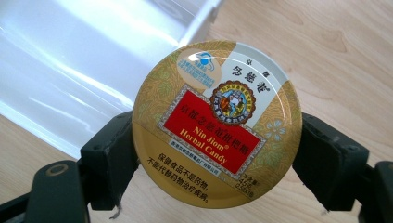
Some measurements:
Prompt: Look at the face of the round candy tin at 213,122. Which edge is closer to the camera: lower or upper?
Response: the upper edge

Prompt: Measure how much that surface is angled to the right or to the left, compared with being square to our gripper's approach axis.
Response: to the left by 1 degree

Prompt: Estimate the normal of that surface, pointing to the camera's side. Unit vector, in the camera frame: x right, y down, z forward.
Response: (-0.02, 0.09, -1.00)

